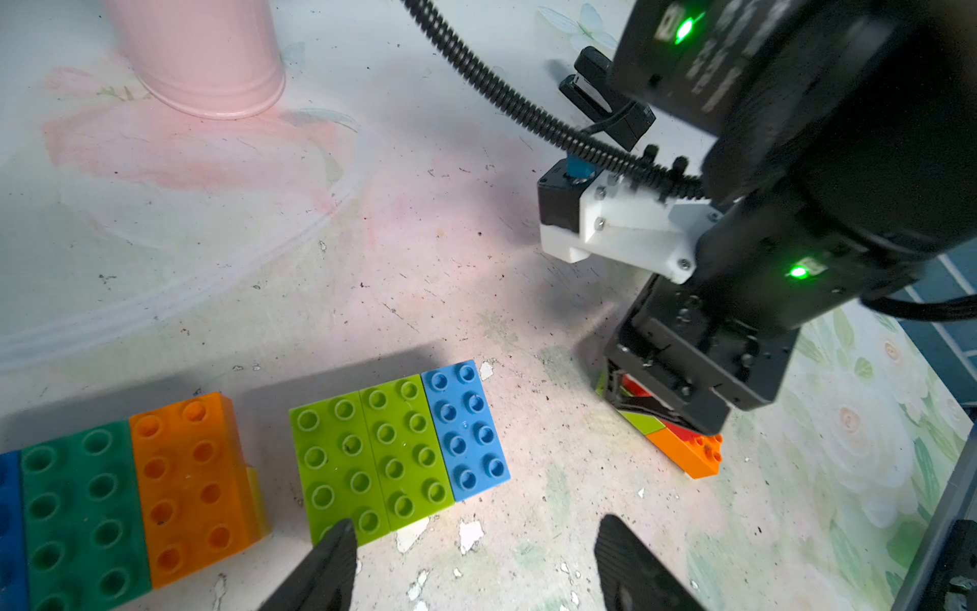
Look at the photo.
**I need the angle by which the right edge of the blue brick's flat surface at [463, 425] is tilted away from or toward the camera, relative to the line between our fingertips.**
Away from the camera by 17 degrees

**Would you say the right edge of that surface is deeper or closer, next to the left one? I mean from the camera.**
Deeper

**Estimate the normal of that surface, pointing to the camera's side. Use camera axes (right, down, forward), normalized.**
(0.31, -0.41, -0.86)

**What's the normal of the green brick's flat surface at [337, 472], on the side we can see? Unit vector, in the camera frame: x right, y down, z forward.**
(0.33, -0.41, -0.85)

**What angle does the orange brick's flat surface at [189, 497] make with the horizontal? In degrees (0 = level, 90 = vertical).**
0 degrees

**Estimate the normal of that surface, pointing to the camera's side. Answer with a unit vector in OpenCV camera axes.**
(0.33, -0.39, -0.86)

